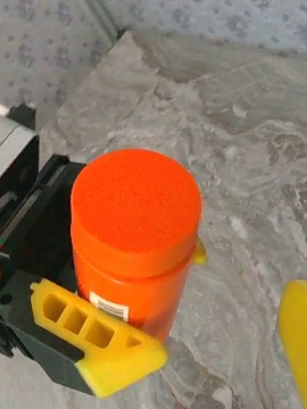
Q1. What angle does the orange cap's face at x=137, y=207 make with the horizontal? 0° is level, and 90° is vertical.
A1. 28°.

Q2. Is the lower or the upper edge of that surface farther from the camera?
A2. Upper.

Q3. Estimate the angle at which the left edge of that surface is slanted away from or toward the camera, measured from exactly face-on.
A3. 4° toward.

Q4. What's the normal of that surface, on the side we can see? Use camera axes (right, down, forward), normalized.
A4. [0.08, -0.53, -0.84]

